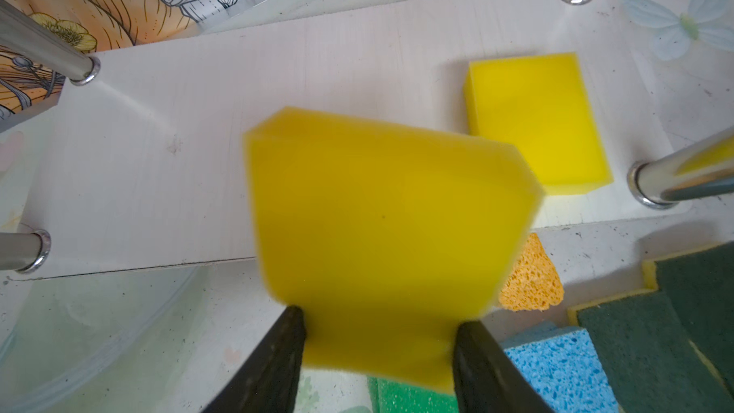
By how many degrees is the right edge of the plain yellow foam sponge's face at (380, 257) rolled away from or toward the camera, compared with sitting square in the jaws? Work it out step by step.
Normal (right, down, forward): [-0.14, 0.54, -0.83]
Line between the fingertips: [1.00, 0.00, -0.03]
Result: toward by 7°

